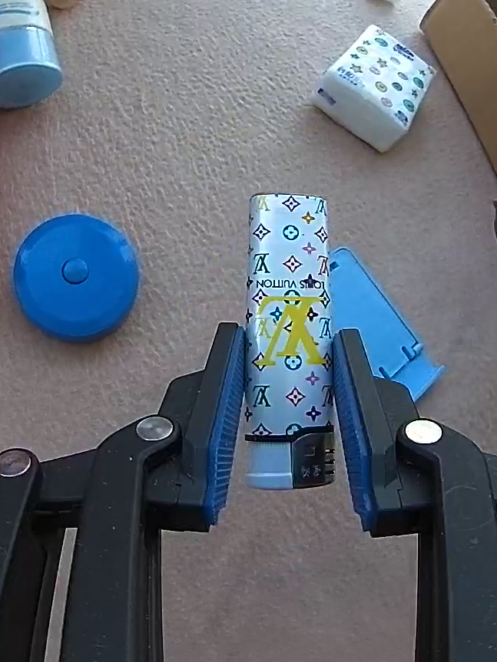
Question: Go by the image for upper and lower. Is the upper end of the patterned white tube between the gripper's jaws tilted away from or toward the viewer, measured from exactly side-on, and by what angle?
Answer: away from the viewer by 12 degrees

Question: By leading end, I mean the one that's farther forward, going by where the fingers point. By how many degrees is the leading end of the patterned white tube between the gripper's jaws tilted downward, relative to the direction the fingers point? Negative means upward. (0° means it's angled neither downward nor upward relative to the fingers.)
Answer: -48

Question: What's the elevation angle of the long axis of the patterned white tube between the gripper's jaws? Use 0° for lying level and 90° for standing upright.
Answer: 2 degrees

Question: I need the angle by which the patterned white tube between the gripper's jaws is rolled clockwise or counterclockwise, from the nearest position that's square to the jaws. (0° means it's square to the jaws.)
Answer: counterclockwise by 2 degrees

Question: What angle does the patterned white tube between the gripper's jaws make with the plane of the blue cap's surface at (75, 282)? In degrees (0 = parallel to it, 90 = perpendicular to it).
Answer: 2 degrees

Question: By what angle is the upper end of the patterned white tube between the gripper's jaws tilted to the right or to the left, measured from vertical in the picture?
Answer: to the left by 1 degree

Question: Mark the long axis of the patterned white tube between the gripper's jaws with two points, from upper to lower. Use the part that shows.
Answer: (285, 194) and (292, 488)

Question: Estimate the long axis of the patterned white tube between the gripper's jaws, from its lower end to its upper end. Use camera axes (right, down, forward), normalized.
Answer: x=0.01, y=-0.98, z=0.21

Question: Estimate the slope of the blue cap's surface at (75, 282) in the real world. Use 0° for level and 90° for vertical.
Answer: 2 degrees

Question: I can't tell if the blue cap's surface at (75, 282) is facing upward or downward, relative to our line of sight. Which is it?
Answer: upward

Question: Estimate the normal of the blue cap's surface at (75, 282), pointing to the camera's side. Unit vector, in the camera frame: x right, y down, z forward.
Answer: x=0.29, y=-0.23, z=-0.93

